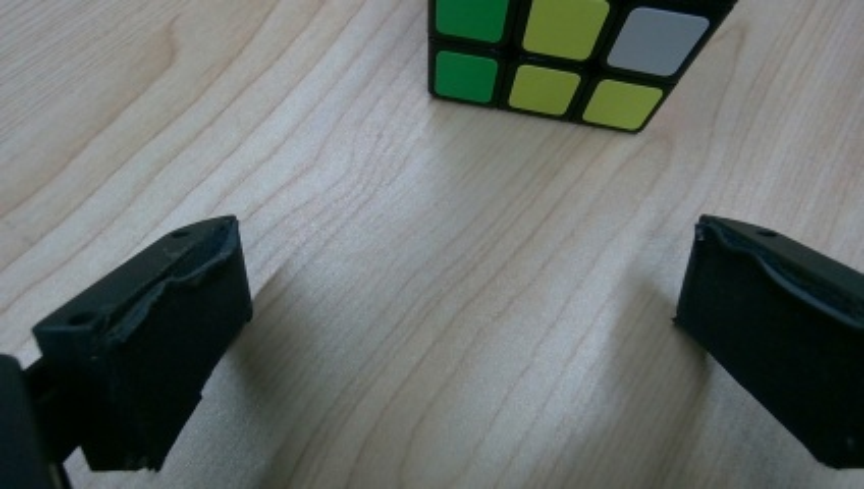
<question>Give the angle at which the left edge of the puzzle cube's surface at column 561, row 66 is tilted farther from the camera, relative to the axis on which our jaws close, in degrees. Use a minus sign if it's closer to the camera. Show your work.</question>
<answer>Normal (right, down, forward): (-0.20, 0.89, -0.40)
Line between the fingertips: (1.00, 0.00, 0.00)
Result: 11</answer>
